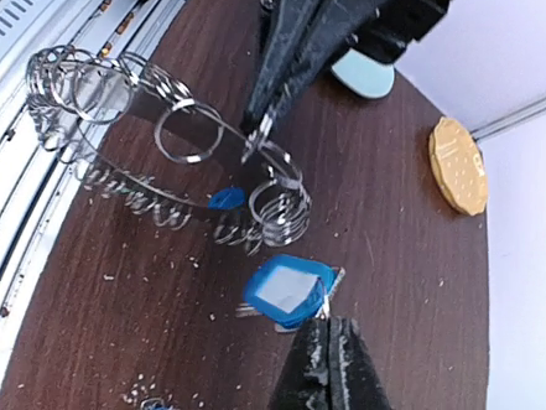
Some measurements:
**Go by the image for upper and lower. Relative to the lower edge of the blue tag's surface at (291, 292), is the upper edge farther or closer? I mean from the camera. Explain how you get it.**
Normal (right, down, forward): x=-0.22, y=-0.74, z=-0.64
Result: farther

